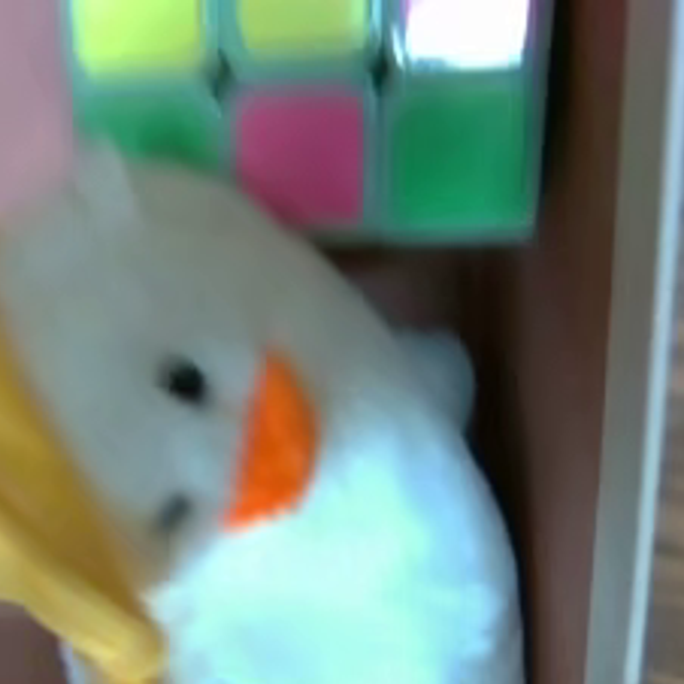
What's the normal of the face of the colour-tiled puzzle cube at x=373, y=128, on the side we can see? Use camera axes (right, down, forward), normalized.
x=0.03, y=0.21, z=-0.98
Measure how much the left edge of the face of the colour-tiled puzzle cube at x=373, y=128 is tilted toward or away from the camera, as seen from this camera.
3 degrees toward.
